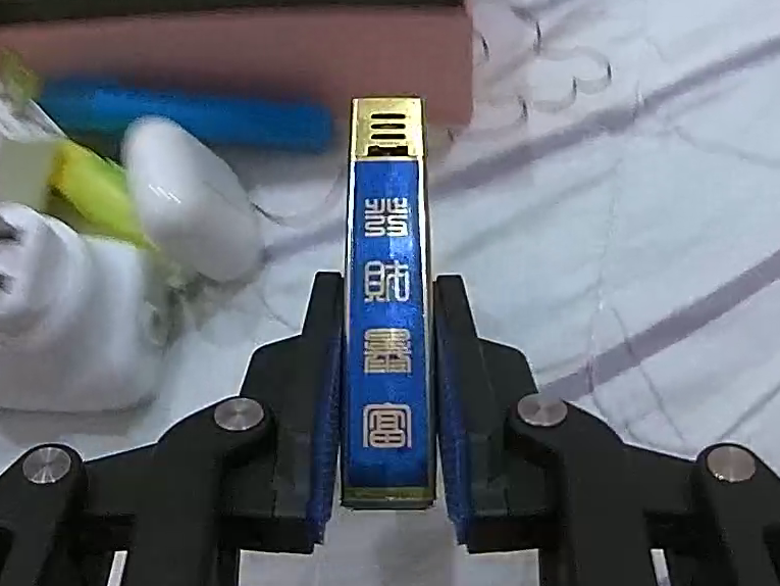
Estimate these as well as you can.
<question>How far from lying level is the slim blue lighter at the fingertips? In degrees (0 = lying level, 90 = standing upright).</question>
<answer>2 degrees</answer>
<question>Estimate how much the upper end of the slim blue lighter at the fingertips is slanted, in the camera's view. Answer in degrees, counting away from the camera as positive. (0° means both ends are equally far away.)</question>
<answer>21</answer>
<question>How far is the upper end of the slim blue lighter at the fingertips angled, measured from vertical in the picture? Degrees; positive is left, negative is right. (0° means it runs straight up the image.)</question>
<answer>-1</answer>
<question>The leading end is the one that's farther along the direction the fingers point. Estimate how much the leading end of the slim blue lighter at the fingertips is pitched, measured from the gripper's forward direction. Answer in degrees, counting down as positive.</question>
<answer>-41</answer>
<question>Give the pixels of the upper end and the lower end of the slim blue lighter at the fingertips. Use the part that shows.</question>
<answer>x=390, y=97 and x=384, y=510</answer>
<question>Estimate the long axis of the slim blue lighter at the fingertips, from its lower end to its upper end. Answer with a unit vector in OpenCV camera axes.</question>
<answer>(0.01, -0.94, 0.35)</answer>
